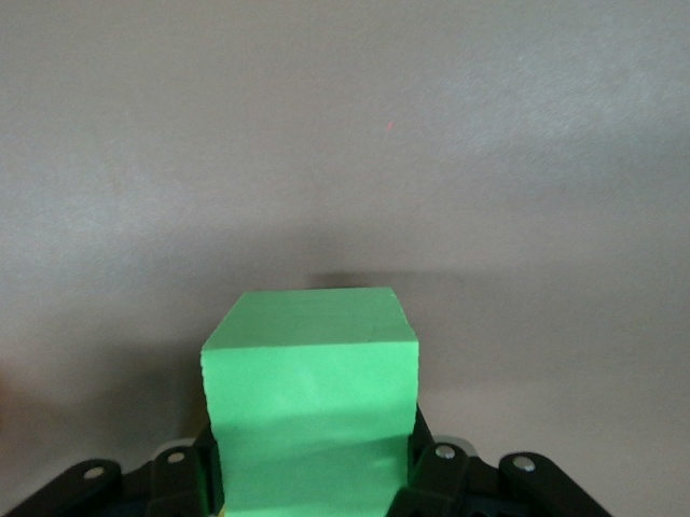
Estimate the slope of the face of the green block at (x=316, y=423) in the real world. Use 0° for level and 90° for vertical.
7°
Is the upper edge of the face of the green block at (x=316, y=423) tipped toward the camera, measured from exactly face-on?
yes
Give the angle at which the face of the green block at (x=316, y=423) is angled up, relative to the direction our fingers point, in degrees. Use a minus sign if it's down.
-8
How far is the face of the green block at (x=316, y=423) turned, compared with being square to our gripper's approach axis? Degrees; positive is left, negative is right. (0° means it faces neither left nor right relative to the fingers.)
-2
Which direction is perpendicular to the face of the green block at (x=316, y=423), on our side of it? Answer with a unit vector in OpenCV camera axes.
x=0.04, y=0.25, z=-0.97
